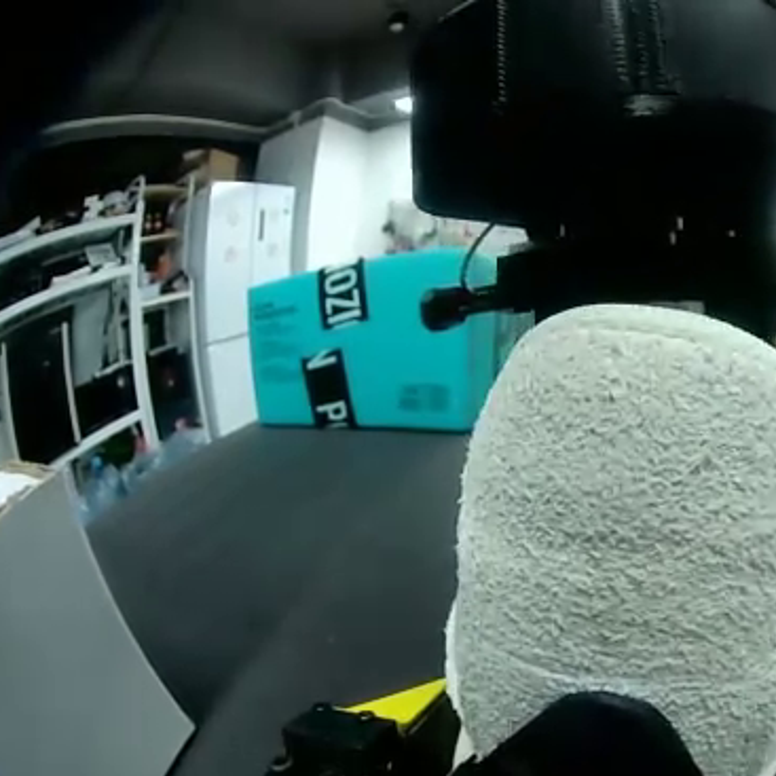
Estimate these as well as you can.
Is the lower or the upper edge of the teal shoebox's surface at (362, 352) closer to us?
Upper.
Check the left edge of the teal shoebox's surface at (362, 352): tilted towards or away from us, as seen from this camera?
Away.
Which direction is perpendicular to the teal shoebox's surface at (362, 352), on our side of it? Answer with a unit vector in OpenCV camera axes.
(-0.54, 0.23, -0.81)
